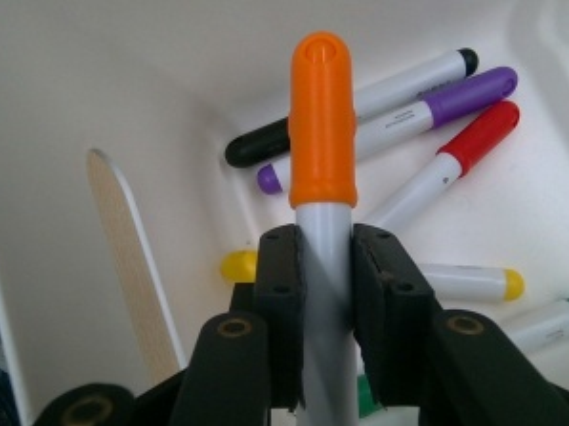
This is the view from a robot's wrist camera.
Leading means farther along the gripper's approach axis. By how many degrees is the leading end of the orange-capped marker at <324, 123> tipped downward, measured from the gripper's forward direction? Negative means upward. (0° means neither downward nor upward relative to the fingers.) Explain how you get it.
Ends: upper <326, 31>; lower <322, 207>
Axis, lower to upper (right, down, forward): x=0.03, y=-0.99, z=0.16
Fingers: x=0.01, y=-0.27, z=0.96
Result: -65

